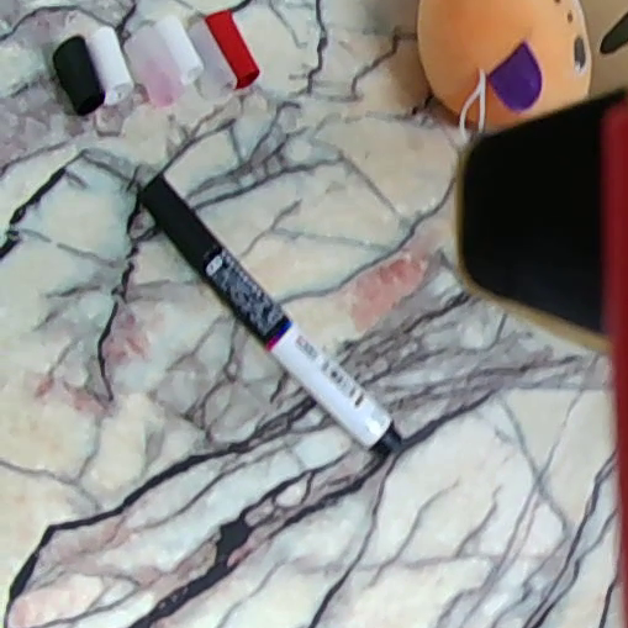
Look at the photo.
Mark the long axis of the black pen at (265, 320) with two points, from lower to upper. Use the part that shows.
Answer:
(397, 451) and (146, 183)
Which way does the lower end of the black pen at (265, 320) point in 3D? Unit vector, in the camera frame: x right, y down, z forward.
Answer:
[0.71, 0.70, 0.04]
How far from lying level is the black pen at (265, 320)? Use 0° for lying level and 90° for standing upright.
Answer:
1 degree
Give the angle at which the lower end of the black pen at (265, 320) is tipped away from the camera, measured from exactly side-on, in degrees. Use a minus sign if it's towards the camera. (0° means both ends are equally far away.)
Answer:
0
